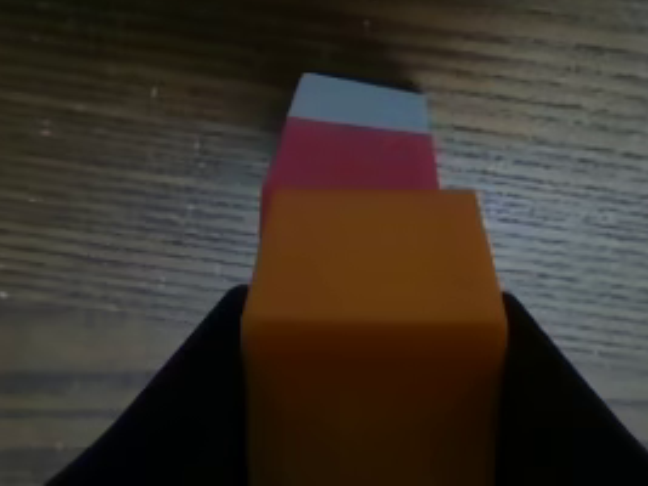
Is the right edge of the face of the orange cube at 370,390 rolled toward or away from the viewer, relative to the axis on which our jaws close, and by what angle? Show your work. Normal (right, down, forward): (-0.07, 0.44, -0.90)
Line between the fingertips: (0.99, 0.03, -0.11)
Result: away by 3°
